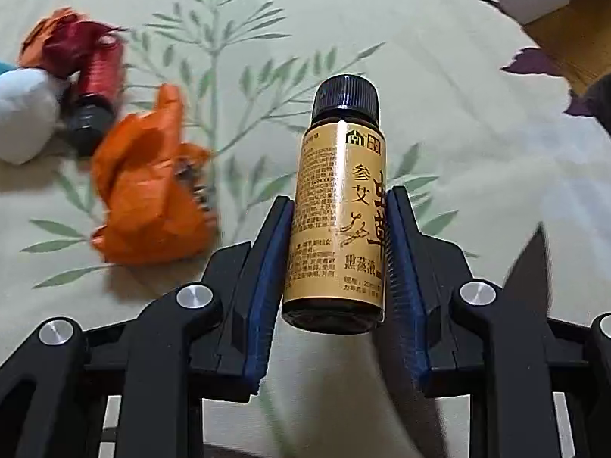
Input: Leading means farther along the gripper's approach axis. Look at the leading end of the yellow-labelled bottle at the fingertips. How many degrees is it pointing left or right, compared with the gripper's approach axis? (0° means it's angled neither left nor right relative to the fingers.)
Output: 5° right
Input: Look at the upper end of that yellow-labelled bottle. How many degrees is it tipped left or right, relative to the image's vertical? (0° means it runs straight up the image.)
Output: 4° right
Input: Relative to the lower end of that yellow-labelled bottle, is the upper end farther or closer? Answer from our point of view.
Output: Farther
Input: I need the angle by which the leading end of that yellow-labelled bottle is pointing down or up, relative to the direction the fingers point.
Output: 33° up
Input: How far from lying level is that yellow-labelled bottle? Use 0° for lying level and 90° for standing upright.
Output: 5°
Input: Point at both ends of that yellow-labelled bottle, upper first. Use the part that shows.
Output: (x=346, y=75) and (x=328, y=333)
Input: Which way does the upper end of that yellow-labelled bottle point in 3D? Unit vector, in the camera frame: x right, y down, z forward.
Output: x=0.10, y=-0.90, z=0.42
